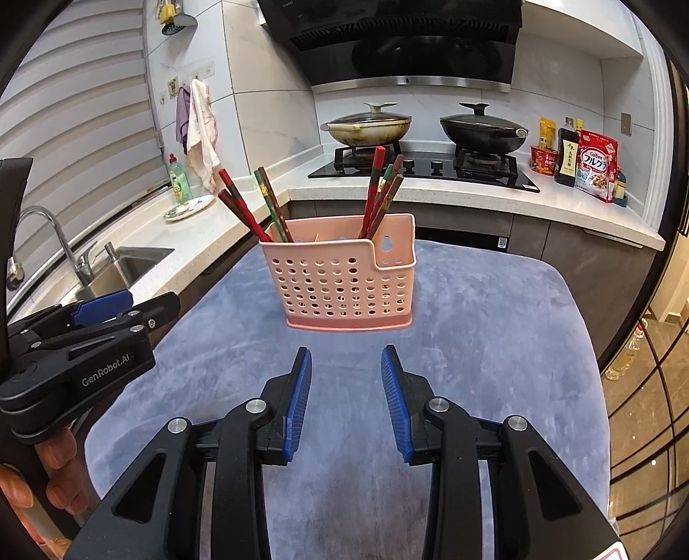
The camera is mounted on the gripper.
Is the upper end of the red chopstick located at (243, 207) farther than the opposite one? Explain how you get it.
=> Ends: upper (220, 169); lower (267, 245)
Axis, lower to upper (right, down, forward): (-0.33, -0.68, -0.65)
Result: No
